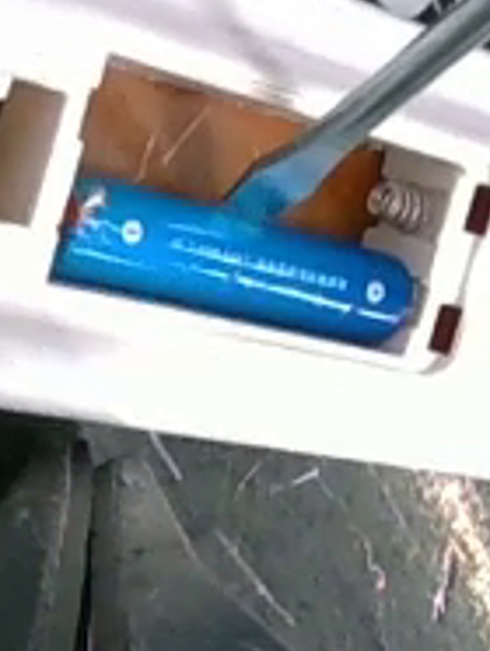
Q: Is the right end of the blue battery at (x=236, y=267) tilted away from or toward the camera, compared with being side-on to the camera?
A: Away.
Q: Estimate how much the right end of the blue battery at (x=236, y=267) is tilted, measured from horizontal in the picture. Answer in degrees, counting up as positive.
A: -14
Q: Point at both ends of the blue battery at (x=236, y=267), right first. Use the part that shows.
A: (x=412, y=310) and (x=63, y=225)
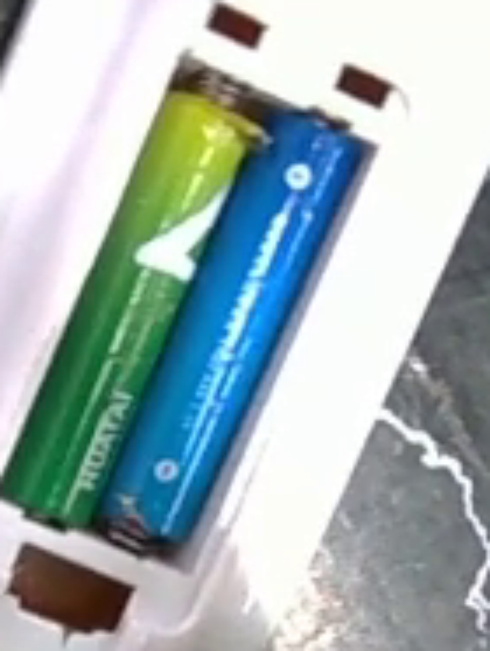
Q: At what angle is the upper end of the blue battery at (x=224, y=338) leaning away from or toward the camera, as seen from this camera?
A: 3 deg away.
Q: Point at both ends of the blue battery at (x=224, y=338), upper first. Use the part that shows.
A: (x=319, y=119) and (x=133, y=546)
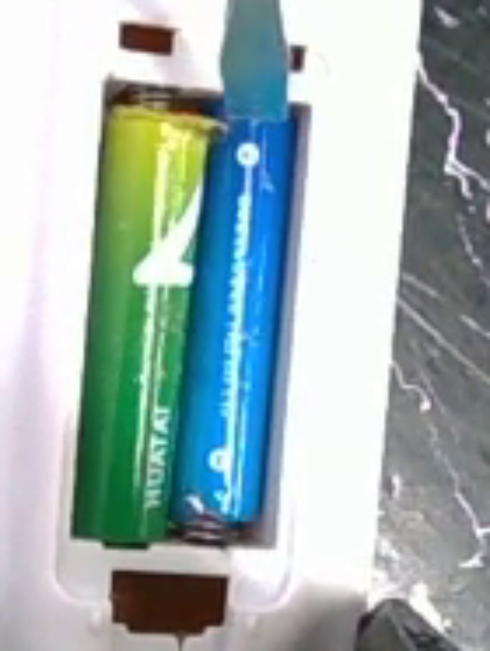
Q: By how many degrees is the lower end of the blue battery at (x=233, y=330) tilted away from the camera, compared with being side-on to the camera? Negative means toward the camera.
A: 2
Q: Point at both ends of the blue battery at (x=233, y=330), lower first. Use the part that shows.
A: (x=217, y=540) and (x=249, y=114)
